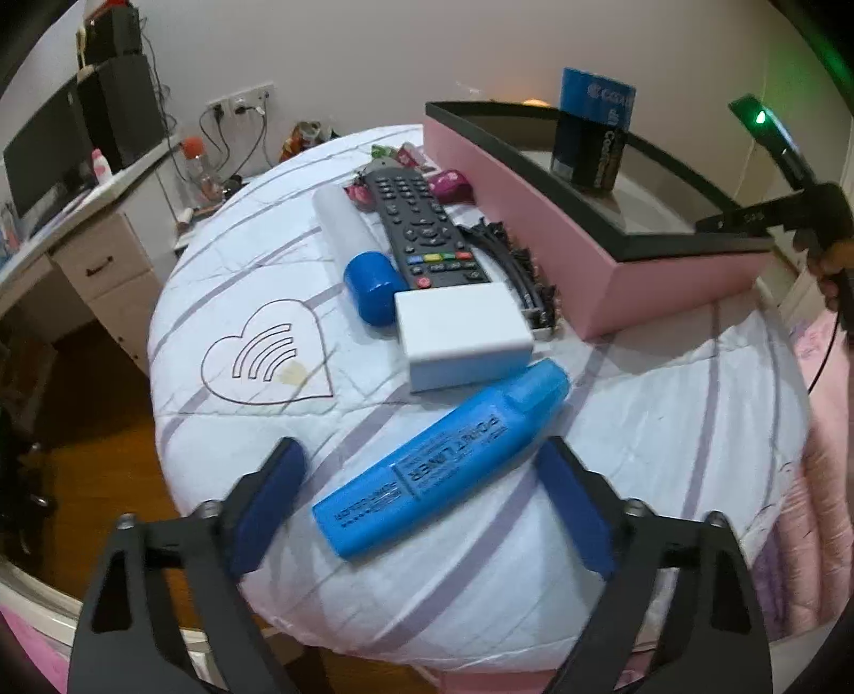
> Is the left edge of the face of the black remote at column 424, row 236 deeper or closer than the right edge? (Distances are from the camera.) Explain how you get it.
Normal (right, down, forward): x=0.10, y=-0.59, z=-0.80
Result: Closer.
